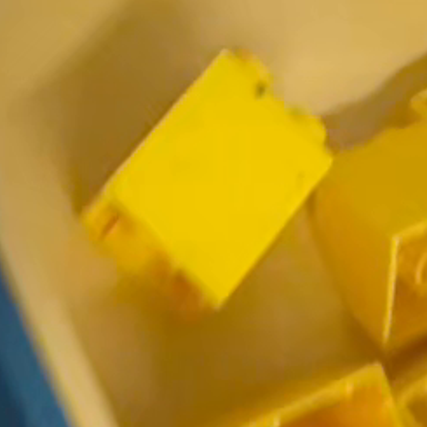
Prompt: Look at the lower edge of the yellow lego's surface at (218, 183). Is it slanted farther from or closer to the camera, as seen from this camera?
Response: closer to the camera

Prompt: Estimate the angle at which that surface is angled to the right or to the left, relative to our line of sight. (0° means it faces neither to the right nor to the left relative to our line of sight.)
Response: 19° to the right

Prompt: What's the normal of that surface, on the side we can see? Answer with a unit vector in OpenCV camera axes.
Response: (0.31, -0.17, -0.94)

